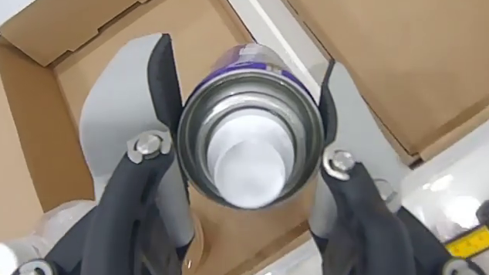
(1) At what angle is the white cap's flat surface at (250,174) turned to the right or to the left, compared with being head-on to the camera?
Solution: Left by 7°
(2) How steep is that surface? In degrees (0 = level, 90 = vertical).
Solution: 14°
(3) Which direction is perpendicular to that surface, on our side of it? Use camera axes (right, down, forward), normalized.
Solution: (-0.14, 0.02, -0.99)
